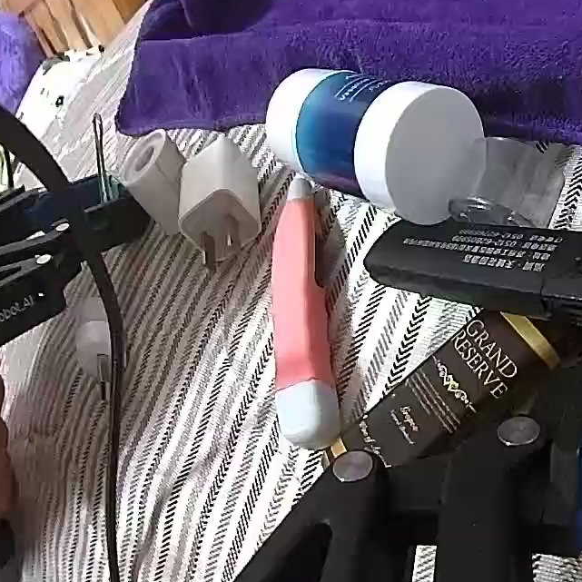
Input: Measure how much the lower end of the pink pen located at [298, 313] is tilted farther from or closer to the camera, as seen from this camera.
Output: Closer by 34°
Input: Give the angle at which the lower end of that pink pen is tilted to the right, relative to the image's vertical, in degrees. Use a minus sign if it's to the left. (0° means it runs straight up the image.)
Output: 3
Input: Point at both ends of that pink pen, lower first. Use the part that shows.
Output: [313, 450] and [299, 175]
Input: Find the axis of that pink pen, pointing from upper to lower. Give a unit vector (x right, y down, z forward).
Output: [-0.01, 0.83, -0.56]
